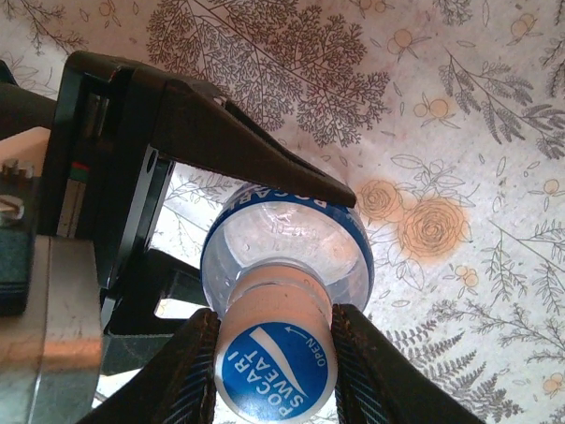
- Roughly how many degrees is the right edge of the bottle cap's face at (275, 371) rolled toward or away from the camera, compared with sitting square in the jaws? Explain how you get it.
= Normal (right, down, forward): (0.02, 0.12, -0.99)
Line between the fingertips: (1.00, -0.02, 0.03)
Result: toward by 1°
